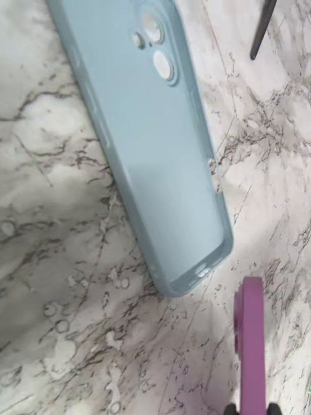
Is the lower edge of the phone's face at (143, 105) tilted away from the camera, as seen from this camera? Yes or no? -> No
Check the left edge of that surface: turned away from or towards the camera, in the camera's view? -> Towards
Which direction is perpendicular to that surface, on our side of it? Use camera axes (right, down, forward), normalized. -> [0.63, -0.17, -0.76]
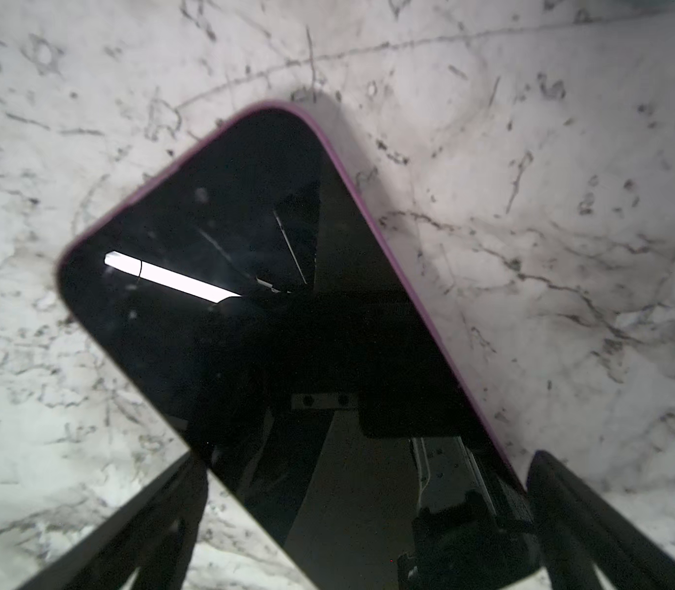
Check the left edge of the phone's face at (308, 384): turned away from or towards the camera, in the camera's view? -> Away
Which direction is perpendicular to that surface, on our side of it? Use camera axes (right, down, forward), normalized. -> [-0.08, 0.32, -0.94]
